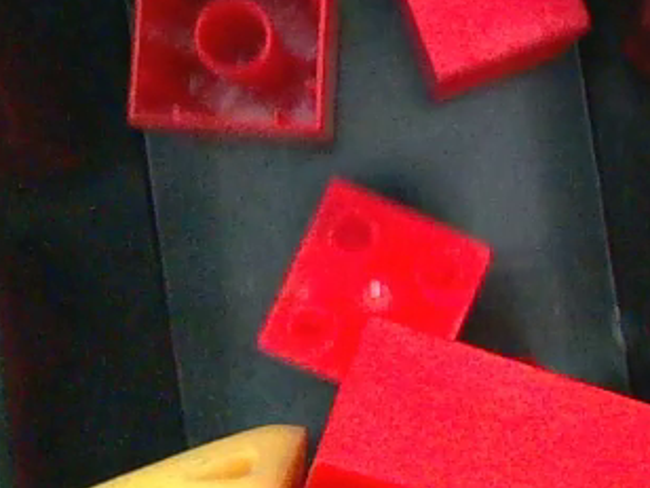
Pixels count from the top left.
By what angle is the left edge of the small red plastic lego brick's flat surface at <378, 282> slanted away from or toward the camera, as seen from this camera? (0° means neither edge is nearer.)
Away from the camera by 1 deg
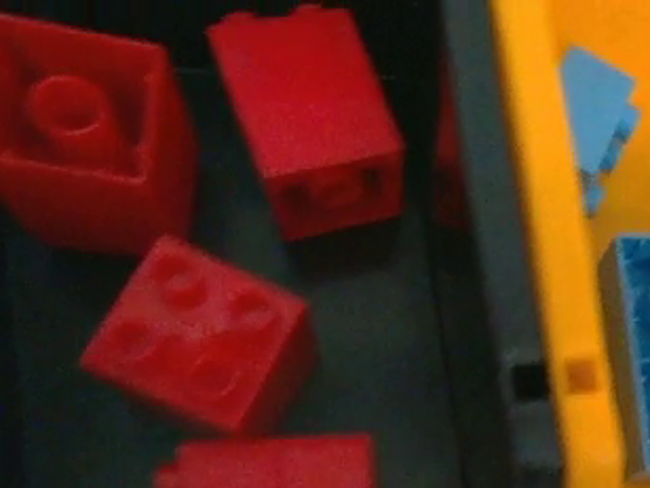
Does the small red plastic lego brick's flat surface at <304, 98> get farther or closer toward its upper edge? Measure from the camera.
Farther
